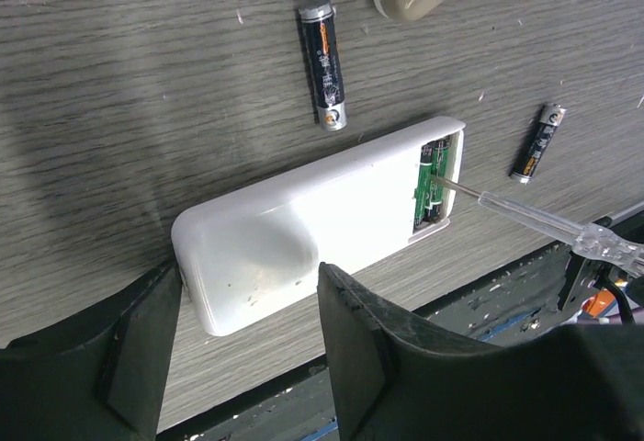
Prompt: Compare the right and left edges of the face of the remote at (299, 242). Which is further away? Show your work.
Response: Normal (right, down, forward): [0.58, 0.41, -0.70]
Result: Right

